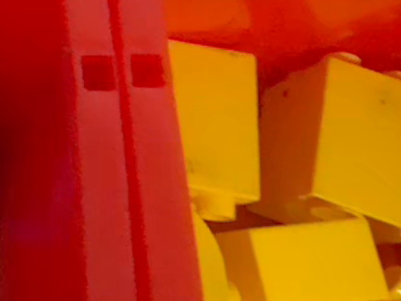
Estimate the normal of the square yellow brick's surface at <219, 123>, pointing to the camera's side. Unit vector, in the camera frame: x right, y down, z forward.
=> x=0.48, y=-0.20, z=-0.86
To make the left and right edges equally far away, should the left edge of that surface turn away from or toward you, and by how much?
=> turn it 31 degrees away from me
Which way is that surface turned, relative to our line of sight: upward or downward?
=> up
